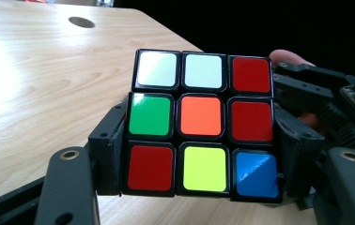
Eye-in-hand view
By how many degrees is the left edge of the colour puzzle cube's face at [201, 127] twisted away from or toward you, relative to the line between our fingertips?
4 degrees away
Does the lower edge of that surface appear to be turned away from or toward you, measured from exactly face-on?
toward
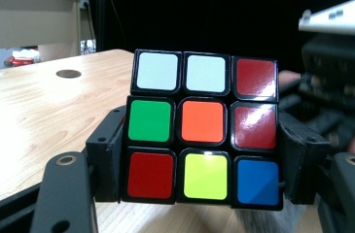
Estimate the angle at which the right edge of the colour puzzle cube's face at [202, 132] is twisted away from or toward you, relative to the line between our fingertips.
2 degrees toward
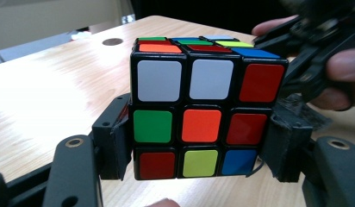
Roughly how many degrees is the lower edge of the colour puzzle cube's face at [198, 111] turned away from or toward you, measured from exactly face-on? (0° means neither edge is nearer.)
23 degrees away
